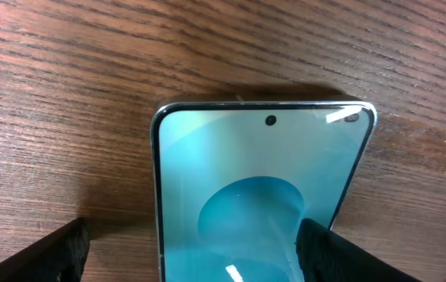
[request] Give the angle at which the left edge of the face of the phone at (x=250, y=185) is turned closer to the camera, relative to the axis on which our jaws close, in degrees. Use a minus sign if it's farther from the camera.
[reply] 8
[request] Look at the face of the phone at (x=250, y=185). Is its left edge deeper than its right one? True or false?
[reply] false
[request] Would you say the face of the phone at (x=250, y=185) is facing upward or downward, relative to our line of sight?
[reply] downward
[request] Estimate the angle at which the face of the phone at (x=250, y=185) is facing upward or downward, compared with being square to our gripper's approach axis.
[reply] 1° downward
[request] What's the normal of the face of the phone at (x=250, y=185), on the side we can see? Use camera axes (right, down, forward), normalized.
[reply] (0.22, 0.45, -0.86)
